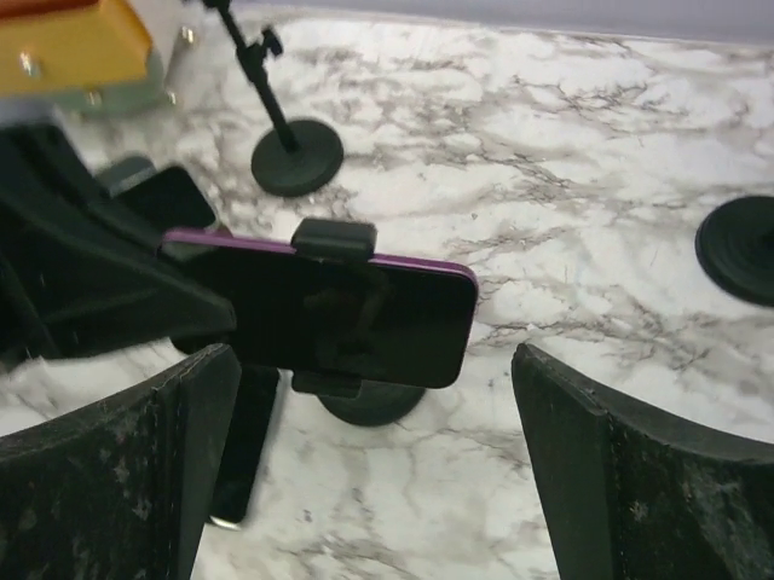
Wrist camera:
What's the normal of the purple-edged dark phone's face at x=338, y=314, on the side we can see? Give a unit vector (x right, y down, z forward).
x=-0.10, y=0.51, z=-0.86
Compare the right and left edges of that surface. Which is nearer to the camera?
the right edge
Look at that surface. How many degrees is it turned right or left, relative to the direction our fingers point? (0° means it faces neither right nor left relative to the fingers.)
5 degrees left
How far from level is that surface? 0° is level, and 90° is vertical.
55 degrees
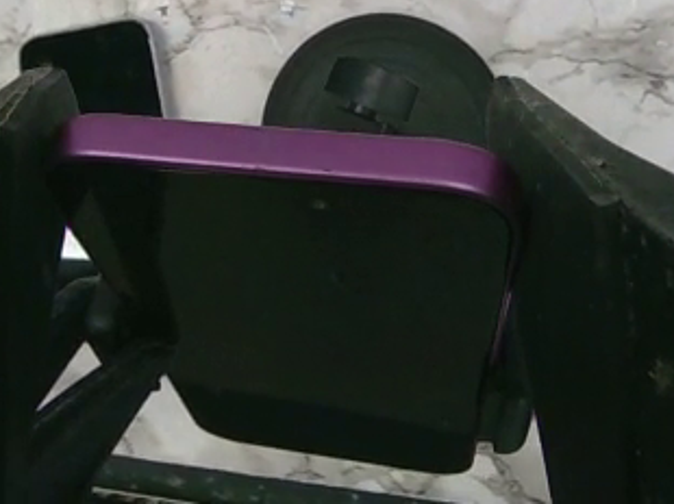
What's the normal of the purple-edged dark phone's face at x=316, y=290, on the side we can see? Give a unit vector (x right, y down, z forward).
x=-0.18, y=0.86, z=-0.47
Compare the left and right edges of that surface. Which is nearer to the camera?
the right edge
